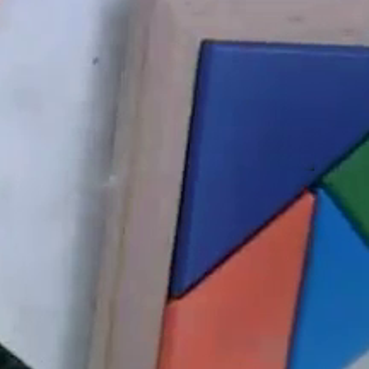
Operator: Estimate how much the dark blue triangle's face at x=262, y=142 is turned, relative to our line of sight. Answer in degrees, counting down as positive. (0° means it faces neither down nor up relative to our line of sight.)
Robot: 4
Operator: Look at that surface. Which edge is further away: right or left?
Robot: The right edge.
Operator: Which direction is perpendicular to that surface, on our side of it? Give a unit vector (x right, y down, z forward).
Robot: (0.42, 0.11, -0.90)
